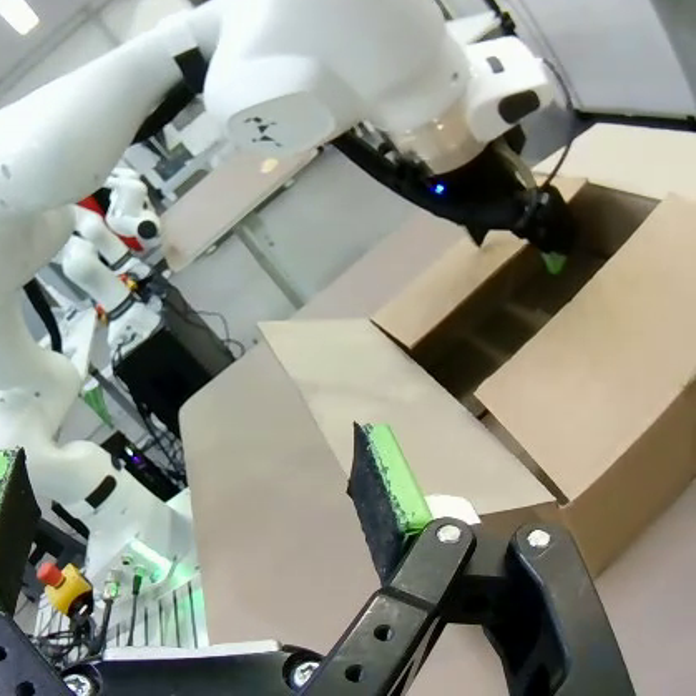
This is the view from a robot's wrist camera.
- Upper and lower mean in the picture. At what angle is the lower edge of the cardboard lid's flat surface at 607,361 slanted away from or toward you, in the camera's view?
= toward me by 39°
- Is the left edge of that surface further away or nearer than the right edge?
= further away
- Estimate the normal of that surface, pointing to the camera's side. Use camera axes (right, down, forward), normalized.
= x=-0.52, y=-0.63, z=-0.57
